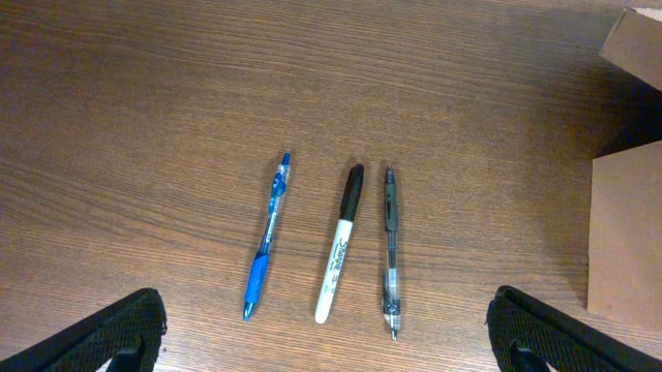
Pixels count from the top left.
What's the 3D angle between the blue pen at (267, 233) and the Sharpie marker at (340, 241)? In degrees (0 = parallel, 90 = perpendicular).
2 deg.
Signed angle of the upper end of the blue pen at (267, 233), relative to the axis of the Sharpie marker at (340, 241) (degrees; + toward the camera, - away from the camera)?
1
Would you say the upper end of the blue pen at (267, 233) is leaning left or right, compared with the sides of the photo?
Right.
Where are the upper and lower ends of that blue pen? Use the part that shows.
(287, 153) and (246, 320)
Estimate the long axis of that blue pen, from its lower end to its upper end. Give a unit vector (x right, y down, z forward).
(0.22, -0.97, 0.12)
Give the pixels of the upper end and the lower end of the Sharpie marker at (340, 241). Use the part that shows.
(360, 164) and (319, 323)
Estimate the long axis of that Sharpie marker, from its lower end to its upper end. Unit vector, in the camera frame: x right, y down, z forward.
(0.25, -0.96, 0.14)
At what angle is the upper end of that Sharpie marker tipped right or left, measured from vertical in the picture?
Right by 14 deg.
